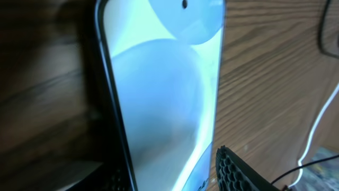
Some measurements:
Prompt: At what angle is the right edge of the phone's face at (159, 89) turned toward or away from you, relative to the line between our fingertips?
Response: away by 37 degrees

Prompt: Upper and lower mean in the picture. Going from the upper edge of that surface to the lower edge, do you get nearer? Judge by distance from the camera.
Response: no

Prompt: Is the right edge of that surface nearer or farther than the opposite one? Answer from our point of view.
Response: farther

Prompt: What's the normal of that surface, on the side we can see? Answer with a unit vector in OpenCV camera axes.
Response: (0.60, 0.31, -0.73)

